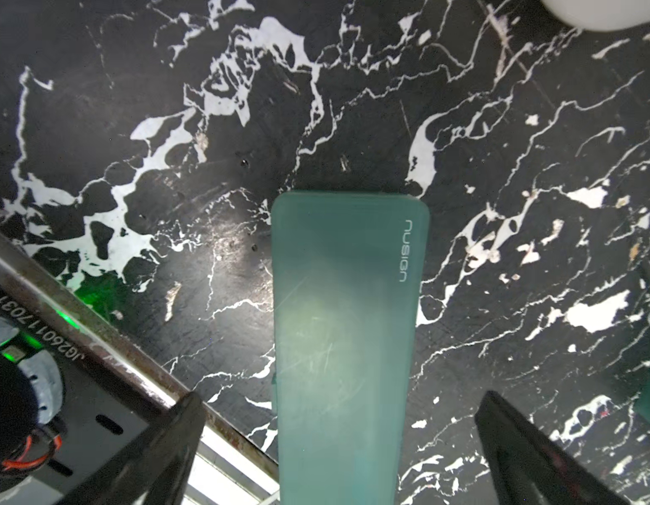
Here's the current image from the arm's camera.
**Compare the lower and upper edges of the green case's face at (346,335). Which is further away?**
Lower.

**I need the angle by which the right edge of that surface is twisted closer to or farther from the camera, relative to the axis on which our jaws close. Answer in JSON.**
{"direction": "farther", "degrees": 7}

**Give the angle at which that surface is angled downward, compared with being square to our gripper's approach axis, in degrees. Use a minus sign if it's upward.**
-13

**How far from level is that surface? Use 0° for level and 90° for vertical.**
3°.

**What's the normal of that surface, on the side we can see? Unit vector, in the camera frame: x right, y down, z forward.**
x=0.06, y=0.26, z=-0.96

